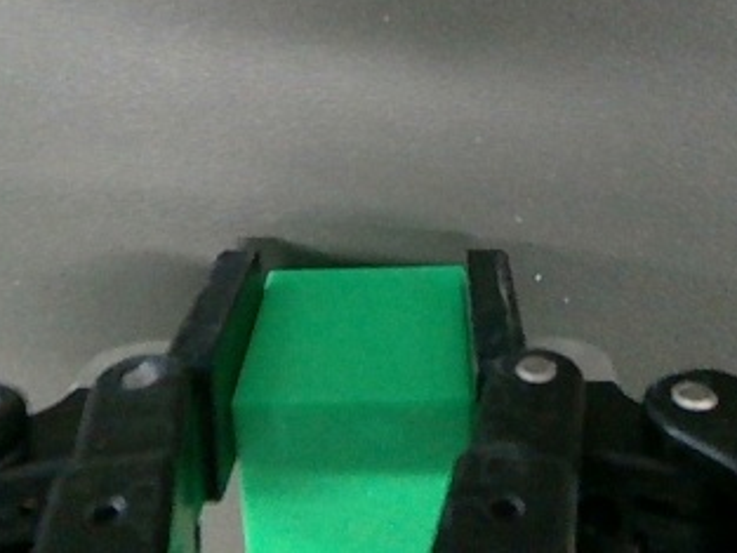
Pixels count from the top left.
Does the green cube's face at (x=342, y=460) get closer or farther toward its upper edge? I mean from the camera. closer
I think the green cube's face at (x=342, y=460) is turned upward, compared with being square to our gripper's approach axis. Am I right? no
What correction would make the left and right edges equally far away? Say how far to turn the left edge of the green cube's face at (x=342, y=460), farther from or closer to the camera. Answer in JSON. {"turn": "closer", "degrees": 6}
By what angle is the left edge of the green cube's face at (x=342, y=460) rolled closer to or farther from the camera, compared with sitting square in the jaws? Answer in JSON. {"direction": "none", "degrees": 0}
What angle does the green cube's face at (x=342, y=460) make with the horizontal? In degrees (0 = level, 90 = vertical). 2 deg
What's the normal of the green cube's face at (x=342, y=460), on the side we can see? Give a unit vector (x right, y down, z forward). [-0.06, 0.54, -0.84]
